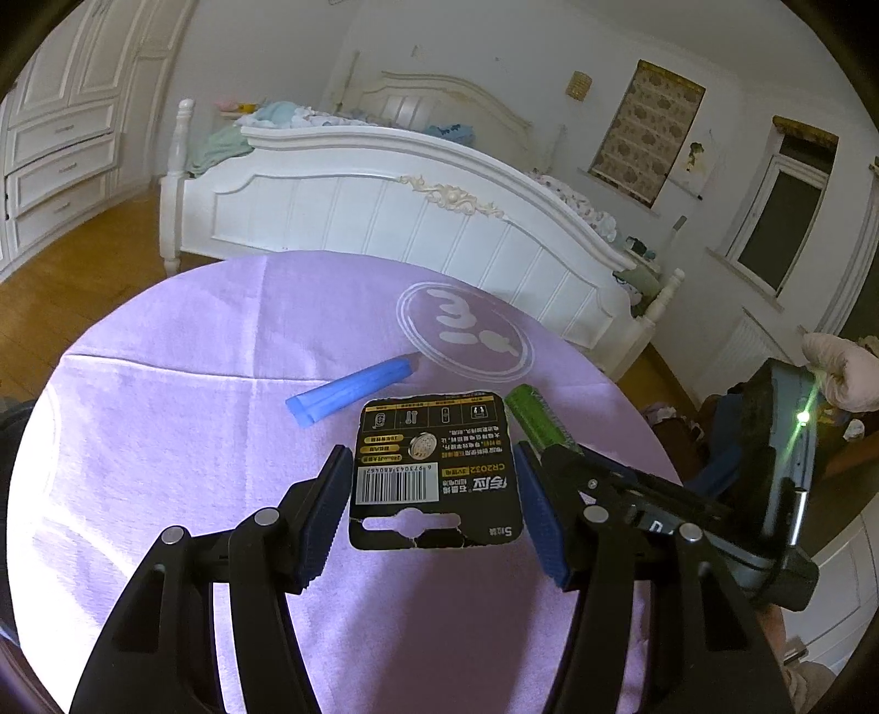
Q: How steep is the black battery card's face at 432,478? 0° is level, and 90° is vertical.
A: 31°
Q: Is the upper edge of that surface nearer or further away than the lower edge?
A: further away
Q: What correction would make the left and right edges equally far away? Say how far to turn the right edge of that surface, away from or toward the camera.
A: turn it away from the camera by 11°
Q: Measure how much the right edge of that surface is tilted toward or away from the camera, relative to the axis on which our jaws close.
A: toward by 11°
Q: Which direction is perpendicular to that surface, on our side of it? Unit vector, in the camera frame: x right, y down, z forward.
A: x=-0.16, y=-0.69, z=-0.70
